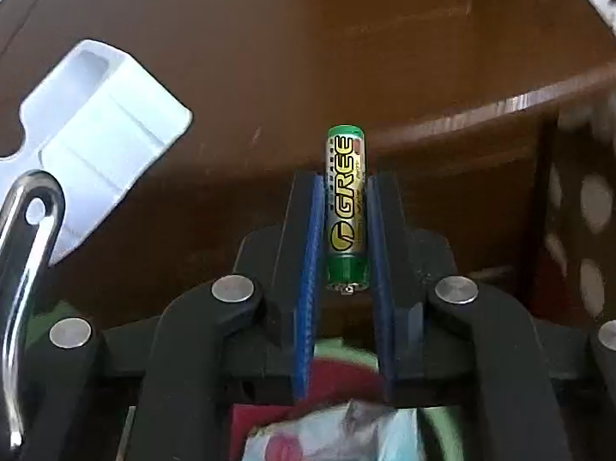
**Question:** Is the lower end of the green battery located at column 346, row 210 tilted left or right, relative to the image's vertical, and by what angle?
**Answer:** left by 1 degree

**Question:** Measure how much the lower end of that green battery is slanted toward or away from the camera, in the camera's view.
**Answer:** toward the camera by 21 degrees

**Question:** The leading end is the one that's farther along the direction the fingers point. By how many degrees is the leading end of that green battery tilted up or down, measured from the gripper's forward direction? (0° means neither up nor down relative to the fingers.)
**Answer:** up by 37 degrees

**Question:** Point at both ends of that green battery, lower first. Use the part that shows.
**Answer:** column 346, row 294 and column 347, row 125

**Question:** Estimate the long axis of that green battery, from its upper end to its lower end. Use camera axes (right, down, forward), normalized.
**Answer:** [-0.04, 0.95, -0.32]

